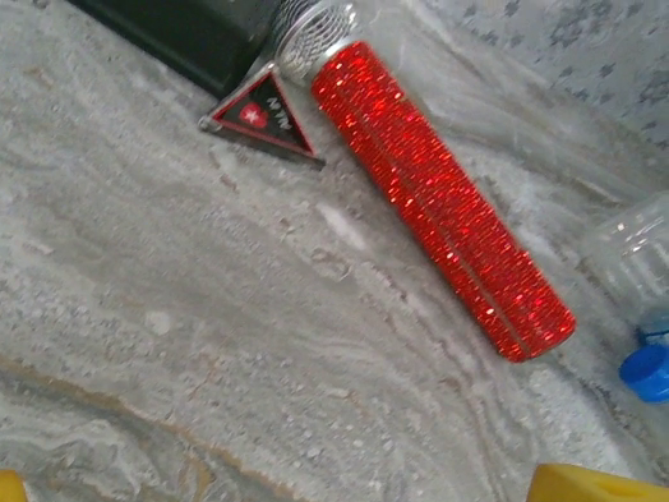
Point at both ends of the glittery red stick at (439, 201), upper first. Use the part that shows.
(331, 59) and (549, 349)

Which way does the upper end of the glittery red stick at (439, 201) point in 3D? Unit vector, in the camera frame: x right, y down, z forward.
[-0.59, -0.80, 0.06]

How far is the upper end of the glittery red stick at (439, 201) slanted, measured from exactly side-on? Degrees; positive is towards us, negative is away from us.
-1

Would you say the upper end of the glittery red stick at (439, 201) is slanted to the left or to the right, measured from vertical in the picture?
left

